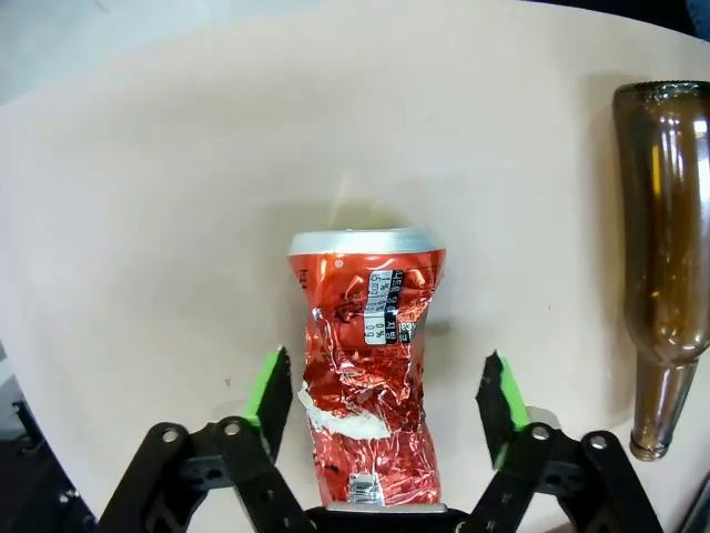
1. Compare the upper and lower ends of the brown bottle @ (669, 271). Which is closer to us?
upper
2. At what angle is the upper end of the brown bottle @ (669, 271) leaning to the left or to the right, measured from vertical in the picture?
left by 1°
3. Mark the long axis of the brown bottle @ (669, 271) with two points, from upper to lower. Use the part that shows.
(645, 83) and (649, 460)
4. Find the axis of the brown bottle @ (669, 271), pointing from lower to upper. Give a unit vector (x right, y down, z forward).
x=-0.30, y=-0.91, z=-0.27
